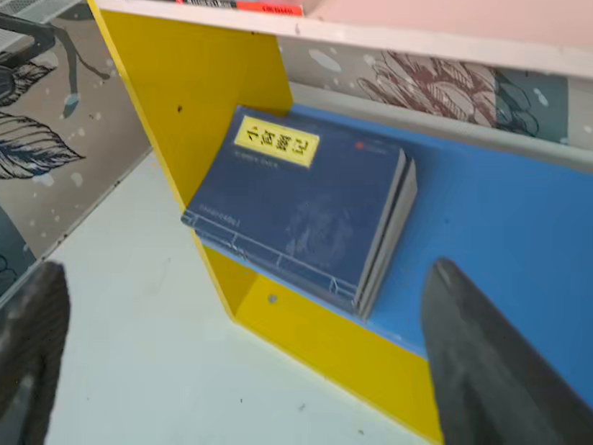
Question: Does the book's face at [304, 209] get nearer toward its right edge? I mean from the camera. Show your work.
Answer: Normal (right, down, forward): (-0.33, -0.43, -0.84)
Result: yes

